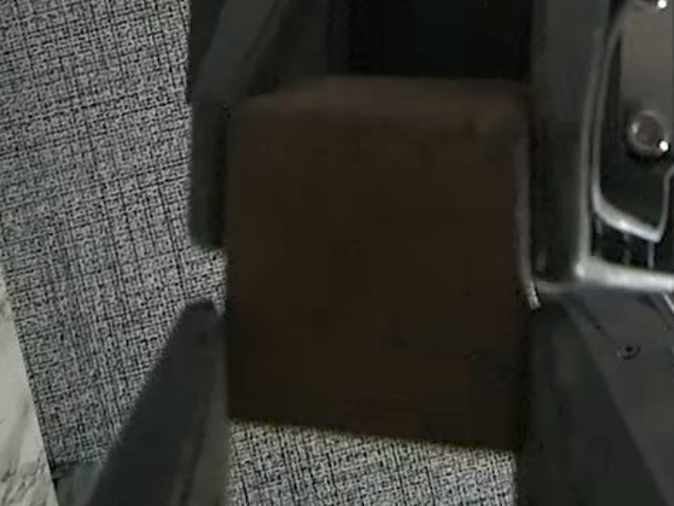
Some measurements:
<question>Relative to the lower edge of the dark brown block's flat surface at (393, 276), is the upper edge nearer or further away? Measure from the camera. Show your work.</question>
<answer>Normal (right, down, forward): [-0.18, 0.30, -0.94]
Result: nearer</answer>
